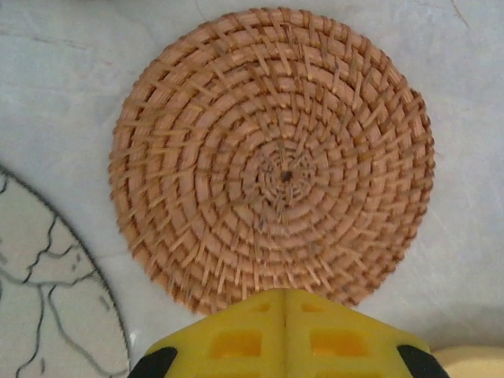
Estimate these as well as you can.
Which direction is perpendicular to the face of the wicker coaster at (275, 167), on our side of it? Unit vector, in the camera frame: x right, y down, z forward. x=0.07, y=0.19, z=-0.98
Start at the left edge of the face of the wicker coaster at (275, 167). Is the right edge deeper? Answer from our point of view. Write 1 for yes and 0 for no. 1
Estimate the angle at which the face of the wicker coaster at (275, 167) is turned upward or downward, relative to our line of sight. down by 8°
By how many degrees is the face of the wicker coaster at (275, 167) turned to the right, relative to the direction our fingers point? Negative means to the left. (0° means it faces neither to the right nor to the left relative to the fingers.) 9
